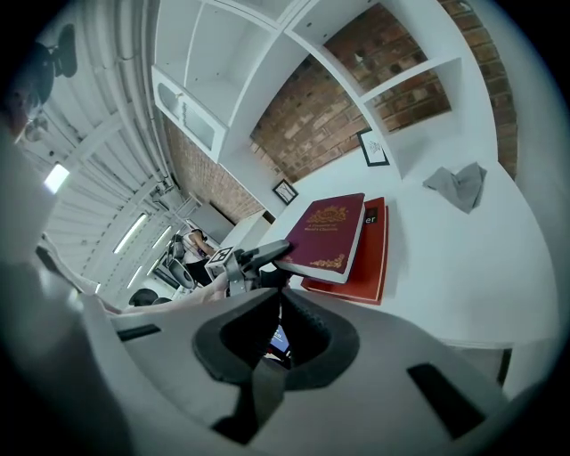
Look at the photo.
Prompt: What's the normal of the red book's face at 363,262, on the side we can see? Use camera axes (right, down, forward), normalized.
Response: [-0.66, -0.63, -0.41]

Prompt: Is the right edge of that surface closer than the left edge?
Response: yes

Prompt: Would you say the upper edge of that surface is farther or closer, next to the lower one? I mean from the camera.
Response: farther

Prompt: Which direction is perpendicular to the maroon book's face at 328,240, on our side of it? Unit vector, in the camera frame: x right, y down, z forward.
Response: [-0.44, -0.75, -0.49]

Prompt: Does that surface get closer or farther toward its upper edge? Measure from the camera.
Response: farther

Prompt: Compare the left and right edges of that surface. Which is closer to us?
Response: the right edge

